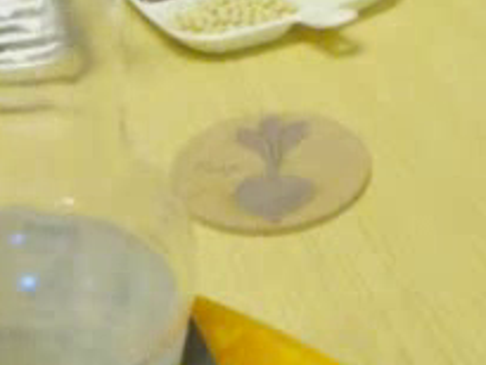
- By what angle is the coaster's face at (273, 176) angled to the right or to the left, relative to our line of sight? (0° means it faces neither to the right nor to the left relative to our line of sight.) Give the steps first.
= Normal (right, down, forward): [-0.08, -0.74, -0.67]
Result: Left by 5°.
